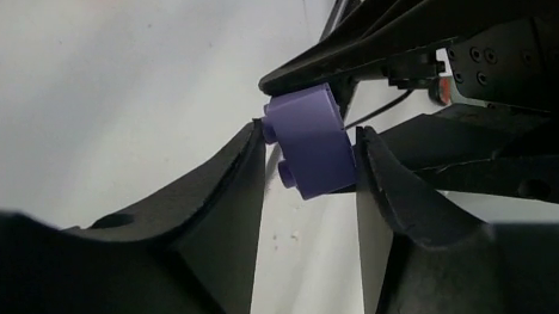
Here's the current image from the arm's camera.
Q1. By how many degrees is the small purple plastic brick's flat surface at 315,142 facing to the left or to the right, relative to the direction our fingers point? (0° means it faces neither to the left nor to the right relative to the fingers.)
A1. to the right by 1 degree

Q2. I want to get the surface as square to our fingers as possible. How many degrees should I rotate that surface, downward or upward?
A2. turn it downward by 36 degrees

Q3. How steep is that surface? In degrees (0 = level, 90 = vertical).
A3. 63 degrees

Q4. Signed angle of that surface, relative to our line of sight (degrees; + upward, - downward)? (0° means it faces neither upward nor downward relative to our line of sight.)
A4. -22

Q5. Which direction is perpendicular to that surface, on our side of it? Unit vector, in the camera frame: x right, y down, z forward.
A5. x=-0.09, y=0.40, z=-0.91

